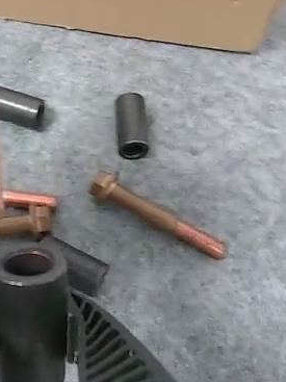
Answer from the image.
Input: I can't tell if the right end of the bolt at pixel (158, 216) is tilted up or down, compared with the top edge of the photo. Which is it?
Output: down
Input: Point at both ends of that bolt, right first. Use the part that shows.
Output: (226, 254) and (93, 180)
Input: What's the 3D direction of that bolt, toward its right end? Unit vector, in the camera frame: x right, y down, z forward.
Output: x=0.87, y=0.49, z=-0.01
